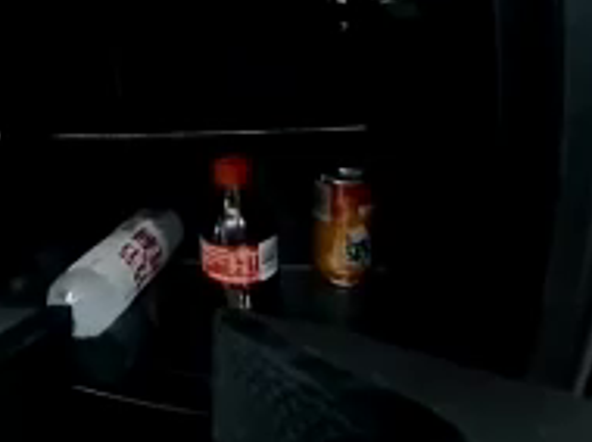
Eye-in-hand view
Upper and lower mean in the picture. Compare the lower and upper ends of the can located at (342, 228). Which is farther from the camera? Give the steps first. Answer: Ends: upper (342, 169); lower (342, 287)
Axis, lower to upper (right, down, forward): [-0.03, -0.88, -0.48]
Result: lower
